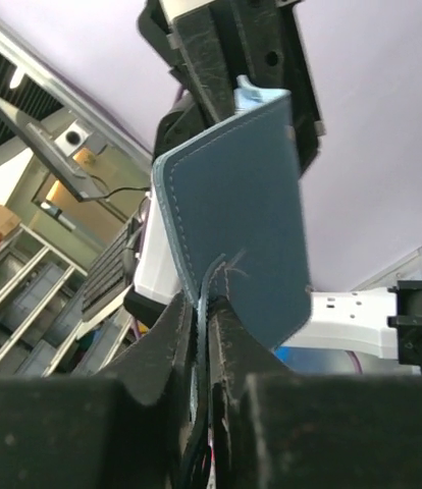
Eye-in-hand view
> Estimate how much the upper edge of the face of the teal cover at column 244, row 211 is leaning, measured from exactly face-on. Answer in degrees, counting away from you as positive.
-7
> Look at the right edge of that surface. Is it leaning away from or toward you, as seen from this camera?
away from me
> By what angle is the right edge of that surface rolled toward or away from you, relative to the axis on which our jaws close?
40 deg away from me
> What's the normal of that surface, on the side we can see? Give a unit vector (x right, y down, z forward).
(0.65, 0.14, -0.75)
